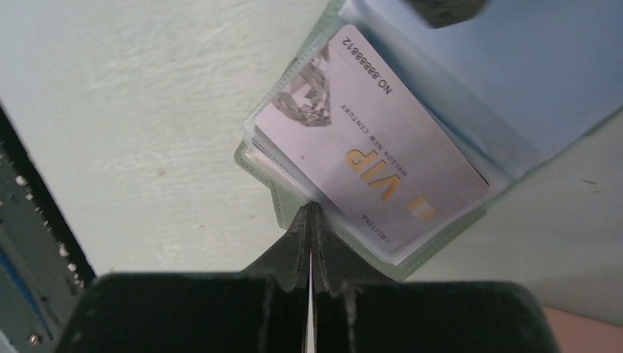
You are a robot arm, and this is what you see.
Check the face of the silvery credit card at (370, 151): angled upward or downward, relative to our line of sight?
Downward.
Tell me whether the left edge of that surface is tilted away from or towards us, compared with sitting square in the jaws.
Away from us.
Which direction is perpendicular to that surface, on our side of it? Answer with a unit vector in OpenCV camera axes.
x=-0.16, y=0.39, z=-0.91
